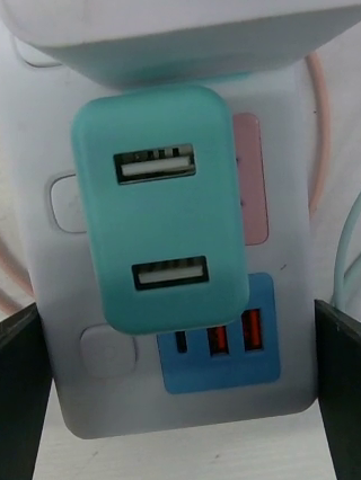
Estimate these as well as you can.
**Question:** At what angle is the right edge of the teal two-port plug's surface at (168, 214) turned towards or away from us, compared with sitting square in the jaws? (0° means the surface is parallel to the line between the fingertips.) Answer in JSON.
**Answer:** {"direction": "away", "degrees": 4}

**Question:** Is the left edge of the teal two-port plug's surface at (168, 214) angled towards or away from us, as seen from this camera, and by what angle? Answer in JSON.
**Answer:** {"direction": "towards", "degrees": 2}

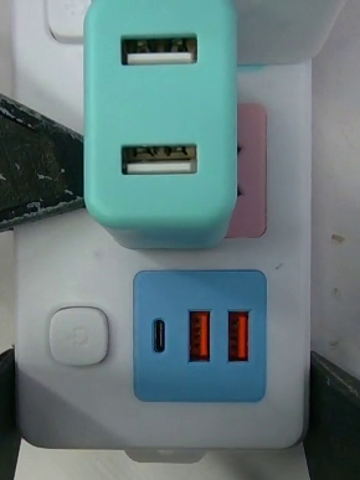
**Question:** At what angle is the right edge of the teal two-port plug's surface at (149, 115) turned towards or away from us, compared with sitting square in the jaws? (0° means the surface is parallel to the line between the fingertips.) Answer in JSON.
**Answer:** {"direction": "towards", "degrees": 4}

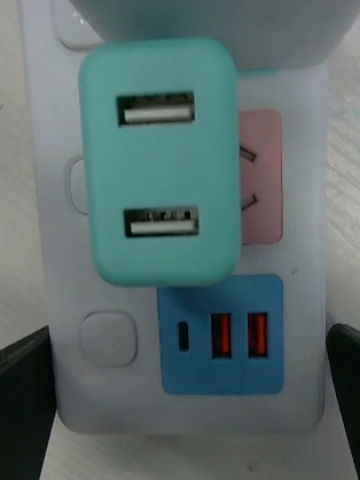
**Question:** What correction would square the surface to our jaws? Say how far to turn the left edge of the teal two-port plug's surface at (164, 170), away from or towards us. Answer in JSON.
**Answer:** {"turn": "towards", "degrees": 1}

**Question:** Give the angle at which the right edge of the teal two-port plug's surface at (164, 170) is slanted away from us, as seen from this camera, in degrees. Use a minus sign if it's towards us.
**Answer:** -6

